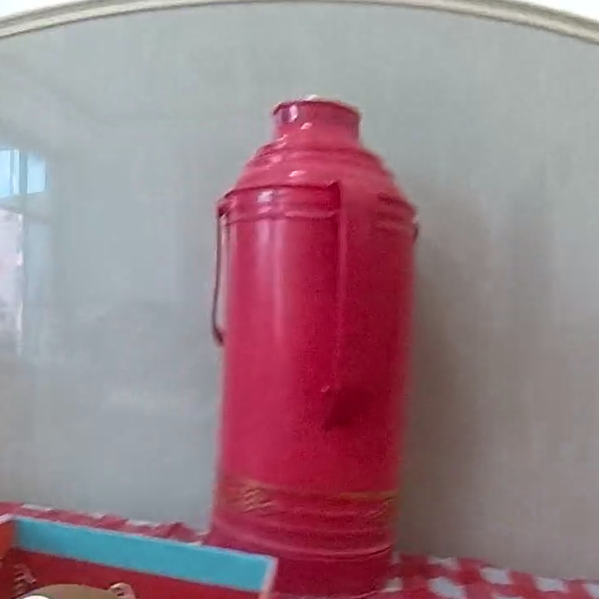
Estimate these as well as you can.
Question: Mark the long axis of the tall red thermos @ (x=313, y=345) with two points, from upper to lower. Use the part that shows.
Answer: (x=314, y=98) and (x=286, y=594)

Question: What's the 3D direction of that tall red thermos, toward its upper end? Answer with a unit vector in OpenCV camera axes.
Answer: [0.06, -1.00, 0.03]

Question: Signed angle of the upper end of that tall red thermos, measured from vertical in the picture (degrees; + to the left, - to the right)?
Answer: -3

